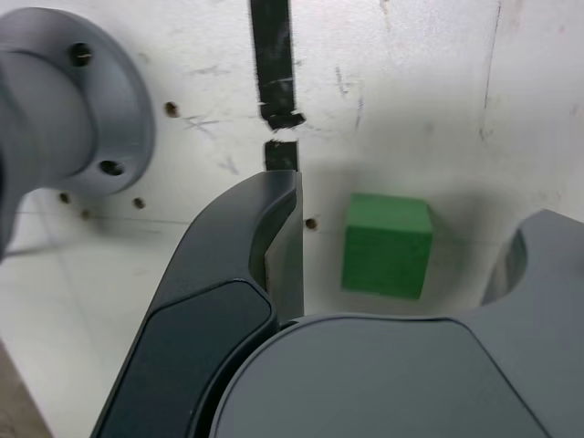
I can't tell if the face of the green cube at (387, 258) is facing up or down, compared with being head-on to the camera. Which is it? down
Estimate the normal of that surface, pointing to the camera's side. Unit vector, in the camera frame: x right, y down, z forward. (-0.19, 0.42, -0.89)
